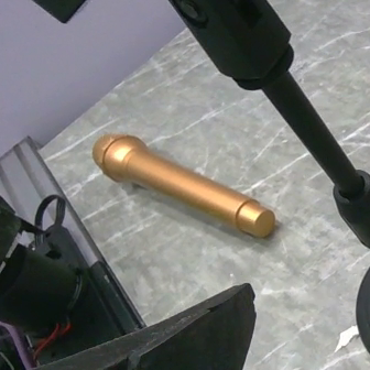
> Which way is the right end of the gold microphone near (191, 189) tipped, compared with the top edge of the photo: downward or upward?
Down
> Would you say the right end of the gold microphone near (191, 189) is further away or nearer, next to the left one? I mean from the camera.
Nearer
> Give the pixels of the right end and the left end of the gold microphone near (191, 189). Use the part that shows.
(274, 227) and (94, 144)
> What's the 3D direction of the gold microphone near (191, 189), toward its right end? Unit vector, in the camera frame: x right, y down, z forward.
x=0.59, y=0.29, z=-0.76
